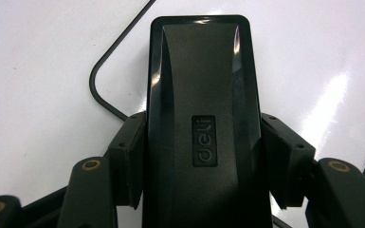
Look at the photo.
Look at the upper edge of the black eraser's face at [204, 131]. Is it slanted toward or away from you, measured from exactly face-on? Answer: away from me
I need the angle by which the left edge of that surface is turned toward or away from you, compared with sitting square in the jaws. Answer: 0°
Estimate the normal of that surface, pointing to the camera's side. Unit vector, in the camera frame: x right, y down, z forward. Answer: (-0.01, -0.28, -0.96)
